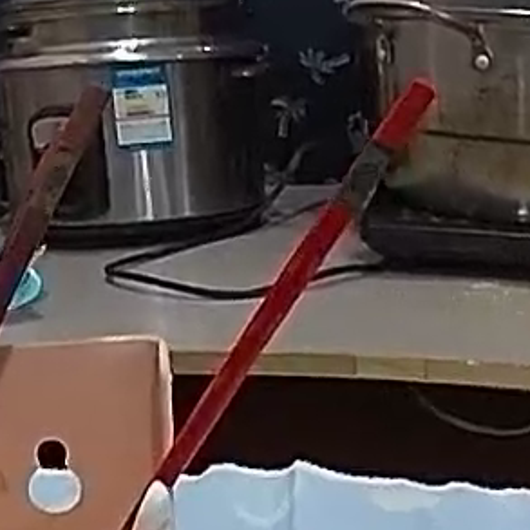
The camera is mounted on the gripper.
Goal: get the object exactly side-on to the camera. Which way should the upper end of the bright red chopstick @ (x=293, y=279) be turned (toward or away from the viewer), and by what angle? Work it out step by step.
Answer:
Ends: upper (x=429, y=81); lower (x=160, y=484)
Axis, lower to upper (right, down, forward): [0.53, -0.84, -0.13]
Result: Turn it away from the viewer by 8°
